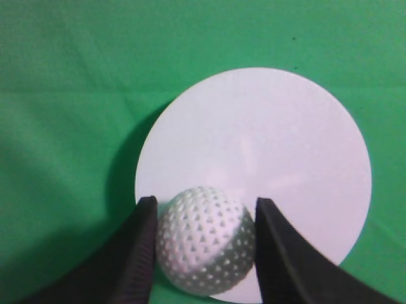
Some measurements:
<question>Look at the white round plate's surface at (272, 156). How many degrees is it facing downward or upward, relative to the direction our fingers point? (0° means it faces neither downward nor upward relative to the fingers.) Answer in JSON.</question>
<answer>{"direction": "up", "degrees": 17}</answer>
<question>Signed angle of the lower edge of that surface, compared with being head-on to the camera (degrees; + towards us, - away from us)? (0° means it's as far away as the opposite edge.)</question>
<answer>-7</answer>
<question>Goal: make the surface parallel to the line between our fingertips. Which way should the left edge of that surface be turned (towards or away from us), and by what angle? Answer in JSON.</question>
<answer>{"turn": "none", "degrees": 0}</answer>
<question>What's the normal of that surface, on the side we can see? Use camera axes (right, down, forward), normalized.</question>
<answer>[0.00, 0.11, -0.99]</answer>
